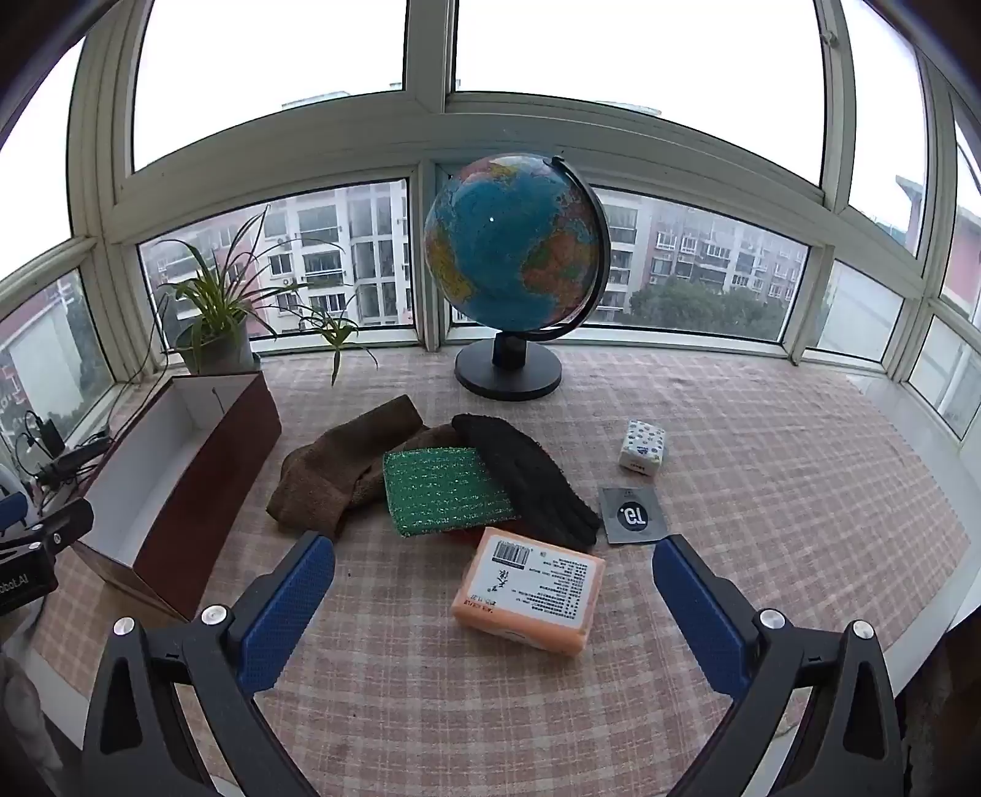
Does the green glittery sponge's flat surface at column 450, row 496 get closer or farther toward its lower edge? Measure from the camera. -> closer
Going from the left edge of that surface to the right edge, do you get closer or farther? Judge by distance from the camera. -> farther
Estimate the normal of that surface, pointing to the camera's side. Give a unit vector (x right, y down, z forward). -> x=0.26, y=-0.64, z=-0.72
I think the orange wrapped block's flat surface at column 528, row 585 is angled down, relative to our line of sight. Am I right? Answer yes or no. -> no
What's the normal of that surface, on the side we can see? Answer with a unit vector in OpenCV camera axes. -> x=0.00, y=-0.73, z=-0.68
